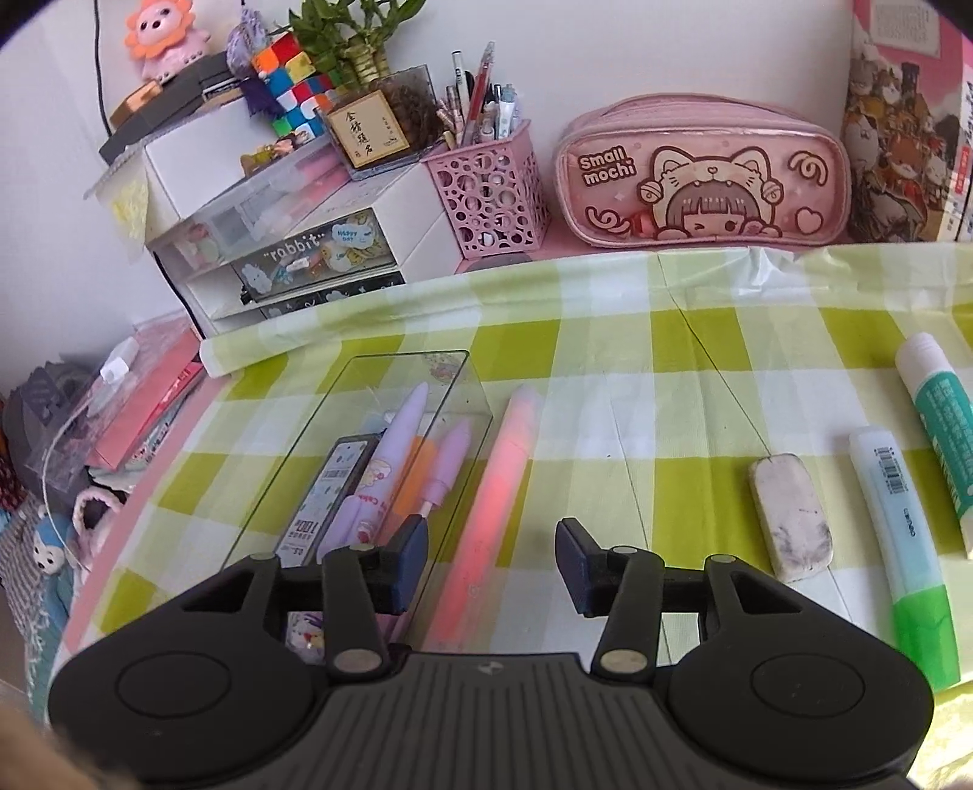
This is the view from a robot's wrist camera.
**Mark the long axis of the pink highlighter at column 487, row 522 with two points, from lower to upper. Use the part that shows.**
column 445, row 654 and column 528, row 389

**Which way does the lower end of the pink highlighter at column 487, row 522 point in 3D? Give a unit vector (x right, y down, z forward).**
(-0.27, 0.72, -0.64)

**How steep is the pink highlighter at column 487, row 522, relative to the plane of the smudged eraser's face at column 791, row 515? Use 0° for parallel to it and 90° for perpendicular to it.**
0°

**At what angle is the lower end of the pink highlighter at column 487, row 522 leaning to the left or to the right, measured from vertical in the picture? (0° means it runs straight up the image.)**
to the left by 17°

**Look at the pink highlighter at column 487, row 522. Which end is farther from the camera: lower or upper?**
the upper end

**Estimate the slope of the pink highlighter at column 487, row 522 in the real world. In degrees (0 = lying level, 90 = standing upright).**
0°

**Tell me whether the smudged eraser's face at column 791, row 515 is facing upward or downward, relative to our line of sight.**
upward

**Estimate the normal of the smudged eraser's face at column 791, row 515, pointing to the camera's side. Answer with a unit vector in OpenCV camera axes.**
(-0.32, -0.70, -0.64)

